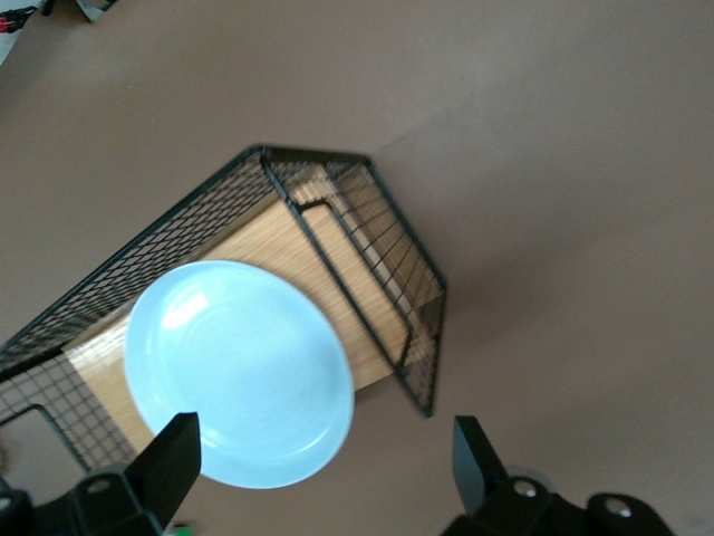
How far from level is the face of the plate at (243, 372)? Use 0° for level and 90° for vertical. 3°
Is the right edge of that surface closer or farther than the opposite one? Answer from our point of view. closer
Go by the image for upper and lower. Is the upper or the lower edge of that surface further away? the lower edge
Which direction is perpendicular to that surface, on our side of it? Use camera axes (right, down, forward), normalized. [-0.20, 0.20, -0.96]
